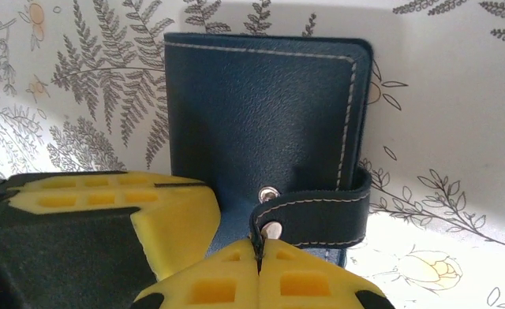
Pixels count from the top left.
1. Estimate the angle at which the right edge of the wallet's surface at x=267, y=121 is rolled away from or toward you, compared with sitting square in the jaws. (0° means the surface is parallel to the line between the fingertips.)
30° toward.
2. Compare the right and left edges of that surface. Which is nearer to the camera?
Right.
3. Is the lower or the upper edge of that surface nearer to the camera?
Upper.
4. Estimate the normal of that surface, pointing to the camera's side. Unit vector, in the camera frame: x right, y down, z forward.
x=-0.50, y=0.32, z=-0.80
